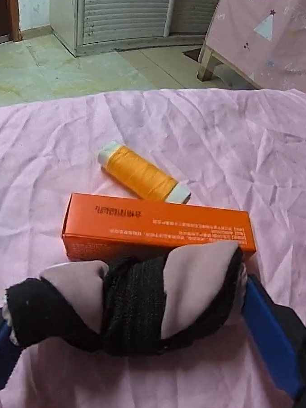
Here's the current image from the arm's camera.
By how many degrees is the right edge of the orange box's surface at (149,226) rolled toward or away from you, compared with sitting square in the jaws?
7 deg away.
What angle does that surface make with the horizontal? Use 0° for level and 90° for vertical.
0 deg.
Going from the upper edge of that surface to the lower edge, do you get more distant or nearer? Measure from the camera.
Nearer.
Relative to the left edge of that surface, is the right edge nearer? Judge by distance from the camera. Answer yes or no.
No.
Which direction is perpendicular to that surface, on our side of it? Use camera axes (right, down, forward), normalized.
[0.17, -0.56, -0.81]
